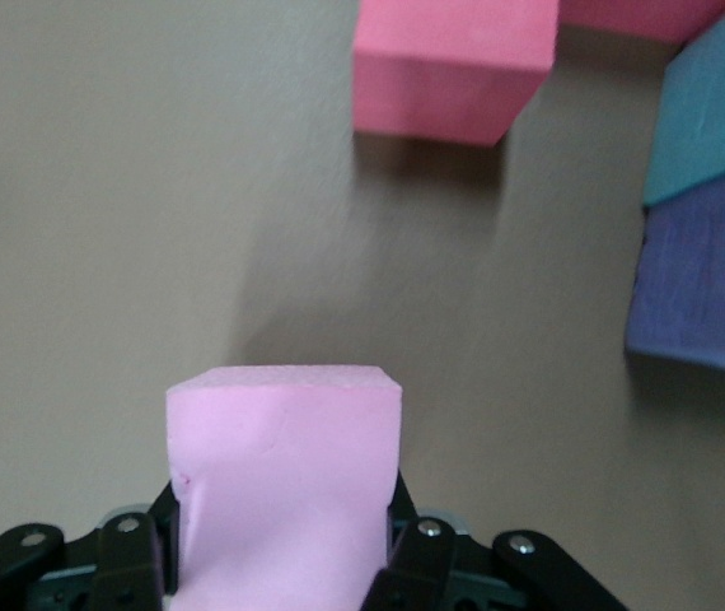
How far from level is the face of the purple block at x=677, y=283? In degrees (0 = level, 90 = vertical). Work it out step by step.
Normal (right, down, forward): (-0.98, -0.18, -0.04)
Up: (0.03, -0.05, -1.00)
Result: 89°
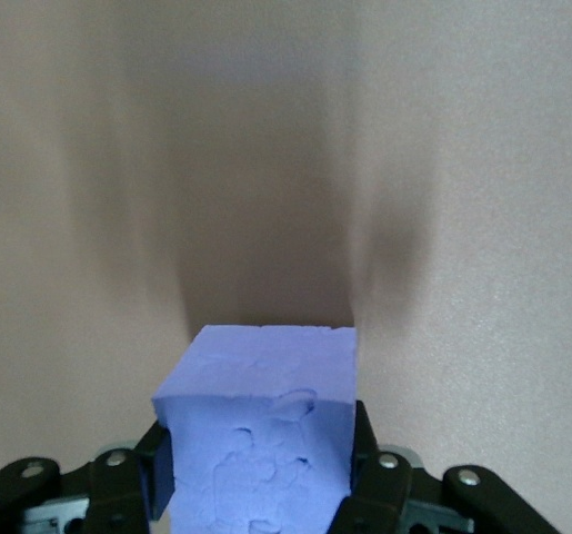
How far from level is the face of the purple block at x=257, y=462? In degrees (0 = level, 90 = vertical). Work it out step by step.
Normal (right, down, forward): (-0.10, 0.19, -0.98)
Up: (-0.22, 0.26, -0.94)
Result: 8°
